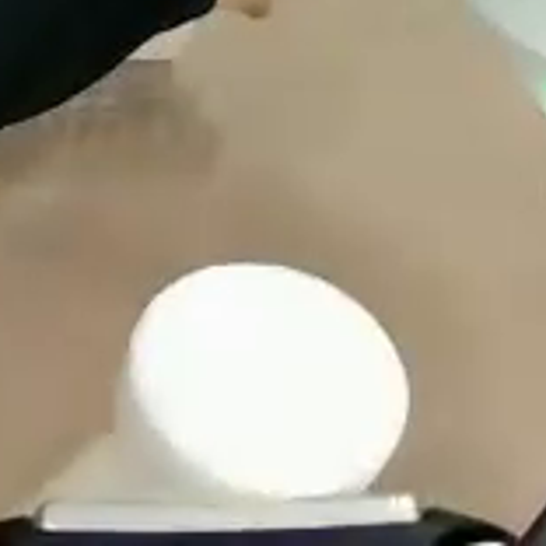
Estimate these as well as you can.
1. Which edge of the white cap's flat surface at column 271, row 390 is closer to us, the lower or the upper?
the lower edge
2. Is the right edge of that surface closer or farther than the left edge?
farther
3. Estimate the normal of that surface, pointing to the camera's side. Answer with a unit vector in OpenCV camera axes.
x=0.26, y=-0.61, z=-0.75
